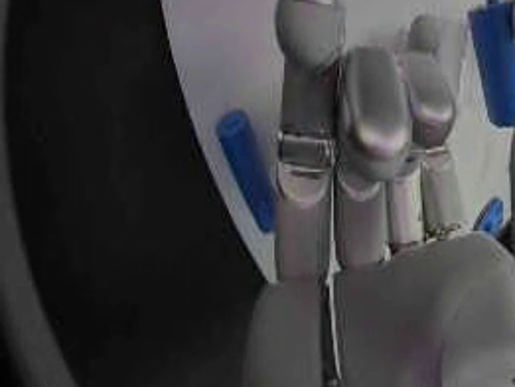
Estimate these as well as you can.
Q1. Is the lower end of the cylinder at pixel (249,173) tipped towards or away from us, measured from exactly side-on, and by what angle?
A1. 34 degrees away.

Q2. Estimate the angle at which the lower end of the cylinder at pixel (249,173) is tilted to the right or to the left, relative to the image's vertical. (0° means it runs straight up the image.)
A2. 19 degrees right.

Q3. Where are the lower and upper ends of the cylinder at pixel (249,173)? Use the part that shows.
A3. (272,232) and (231,111)

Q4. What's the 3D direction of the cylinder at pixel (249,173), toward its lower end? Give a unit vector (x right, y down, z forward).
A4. x=0.34, y=0.73, z=0.59

